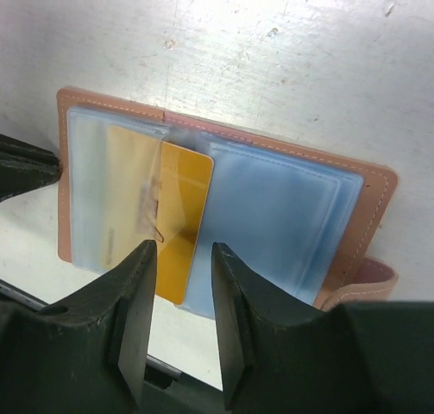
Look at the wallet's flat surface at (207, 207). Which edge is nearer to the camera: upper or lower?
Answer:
upper
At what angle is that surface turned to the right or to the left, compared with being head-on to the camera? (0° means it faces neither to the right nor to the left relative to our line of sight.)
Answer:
left by 18 deg
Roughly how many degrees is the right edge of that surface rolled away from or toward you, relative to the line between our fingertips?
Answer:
toward by 19 deg
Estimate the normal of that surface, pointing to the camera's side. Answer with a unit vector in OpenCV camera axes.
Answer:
(-0.26, 0.38, -0.89)
